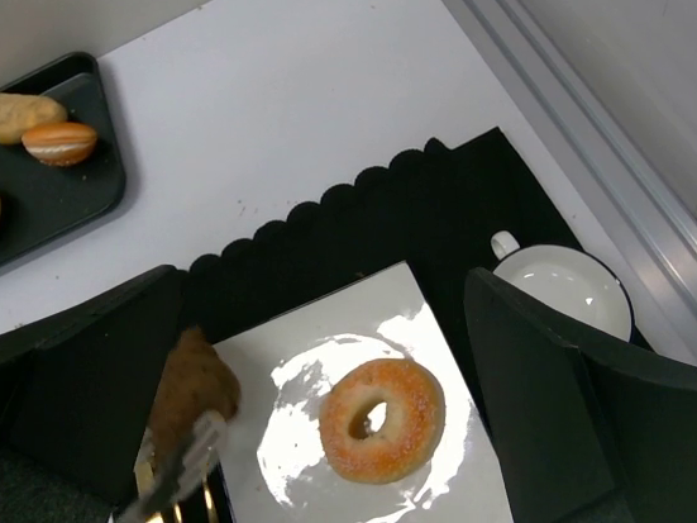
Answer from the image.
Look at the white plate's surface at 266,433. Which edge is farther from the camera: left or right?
the left edge
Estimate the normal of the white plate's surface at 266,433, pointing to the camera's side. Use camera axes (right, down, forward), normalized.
[-0.21, -0.24, -0.95]
